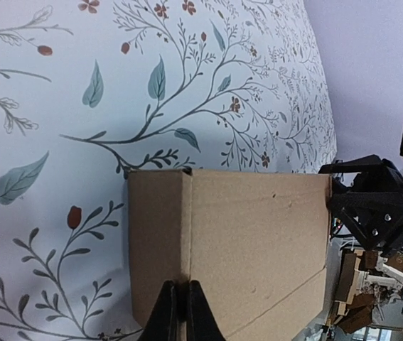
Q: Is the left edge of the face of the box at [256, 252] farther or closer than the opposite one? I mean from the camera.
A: closer
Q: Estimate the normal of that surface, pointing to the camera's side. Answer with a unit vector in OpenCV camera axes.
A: [0.67, -0.04, -0.74]
